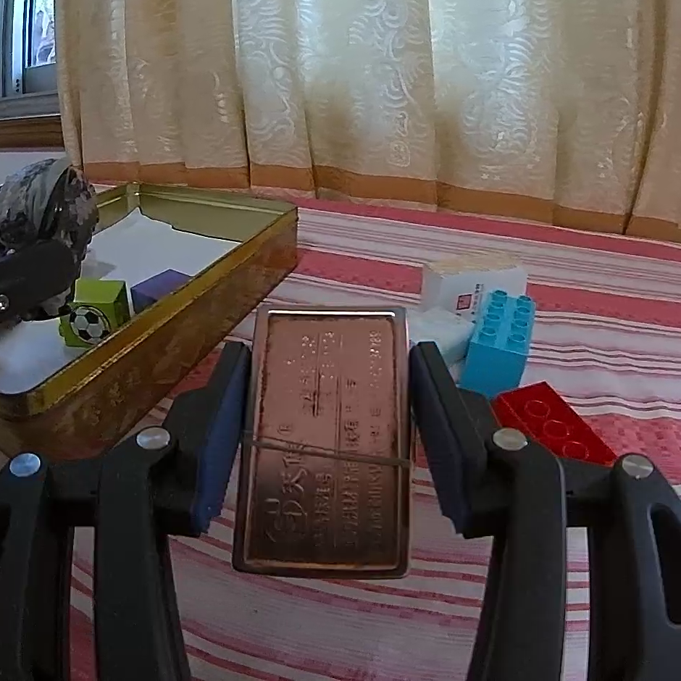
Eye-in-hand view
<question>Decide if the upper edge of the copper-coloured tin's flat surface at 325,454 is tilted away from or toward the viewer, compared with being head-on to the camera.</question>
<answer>away</answer>
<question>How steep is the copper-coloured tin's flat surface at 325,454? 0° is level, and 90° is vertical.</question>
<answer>29 degrees</answer>
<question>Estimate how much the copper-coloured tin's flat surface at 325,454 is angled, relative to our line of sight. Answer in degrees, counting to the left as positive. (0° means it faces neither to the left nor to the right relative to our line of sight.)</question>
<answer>2</answer>
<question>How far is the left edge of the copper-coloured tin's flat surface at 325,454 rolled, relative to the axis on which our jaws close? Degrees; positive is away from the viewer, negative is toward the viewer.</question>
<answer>2</answer>
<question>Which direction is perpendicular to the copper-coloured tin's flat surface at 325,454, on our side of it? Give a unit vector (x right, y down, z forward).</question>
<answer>[-0.01, -0.46, -0.89]</answer>
